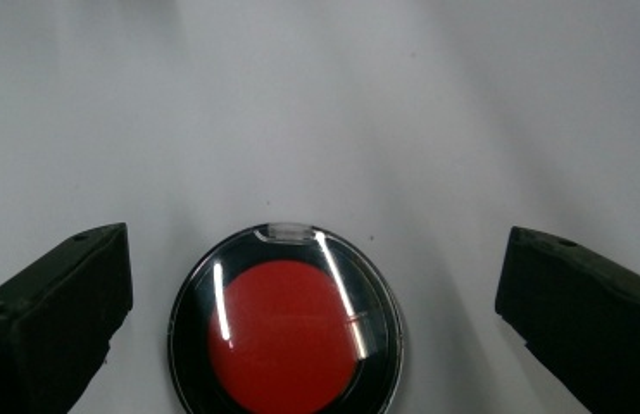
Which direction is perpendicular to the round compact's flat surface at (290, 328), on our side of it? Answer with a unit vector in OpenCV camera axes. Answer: [0.09, -0.33, -0.94]
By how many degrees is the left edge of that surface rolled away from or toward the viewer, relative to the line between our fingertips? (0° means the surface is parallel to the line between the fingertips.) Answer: Away by 2 degrees
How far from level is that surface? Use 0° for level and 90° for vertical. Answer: 1 degree
